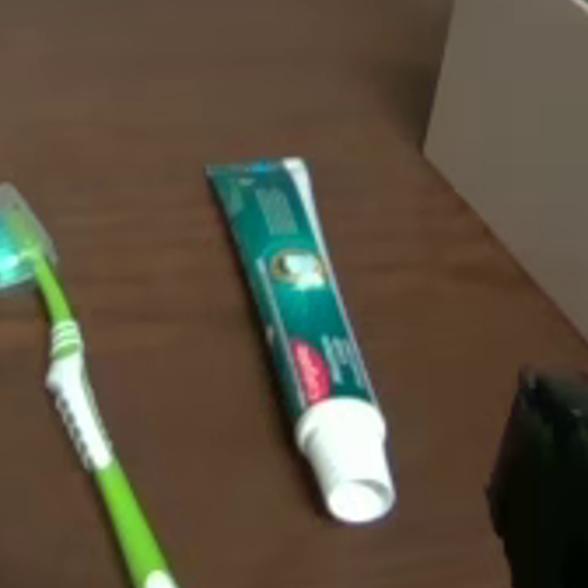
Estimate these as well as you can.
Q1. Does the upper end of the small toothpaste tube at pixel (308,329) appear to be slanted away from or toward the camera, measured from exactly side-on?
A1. Away.

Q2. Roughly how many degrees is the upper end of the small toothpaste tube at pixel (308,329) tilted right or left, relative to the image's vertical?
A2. Left by 19 degrees.

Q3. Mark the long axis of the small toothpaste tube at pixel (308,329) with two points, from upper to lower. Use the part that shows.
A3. (250,155) and (372,520)

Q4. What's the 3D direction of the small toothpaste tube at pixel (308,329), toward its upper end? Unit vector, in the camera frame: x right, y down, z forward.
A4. (-0.21, -0.68, 0.70)

